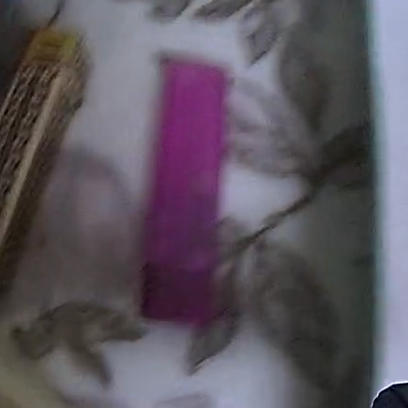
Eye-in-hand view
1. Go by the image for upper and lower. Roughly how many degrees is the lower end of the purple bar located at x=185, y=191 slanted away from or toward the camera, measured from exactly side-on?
Toward the camera by 24°.
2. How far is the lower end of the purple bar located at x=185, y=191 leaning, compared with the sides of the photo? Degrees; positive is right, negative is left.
-5
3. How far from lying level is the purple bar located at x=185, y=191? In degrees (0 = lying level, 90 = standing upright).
1°.
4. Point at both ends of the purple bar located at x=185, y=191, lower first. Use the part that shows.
x=172, y=323 and x=196, y=58
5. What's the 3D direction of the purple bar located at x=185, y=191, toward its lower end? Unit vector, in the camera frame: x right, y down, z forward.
(-0.07, 0.93, -0.36)
